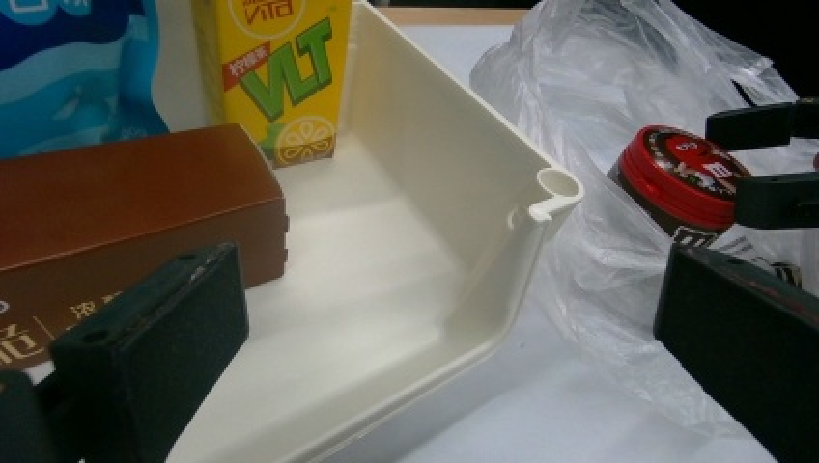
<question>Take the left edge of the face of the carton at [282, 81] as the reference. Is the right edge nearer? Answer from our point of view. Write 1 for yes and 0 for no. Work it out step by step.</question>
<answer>Normal (right, down, forward): [0.54, 0.66, -0.52]
Result: 0</answer>
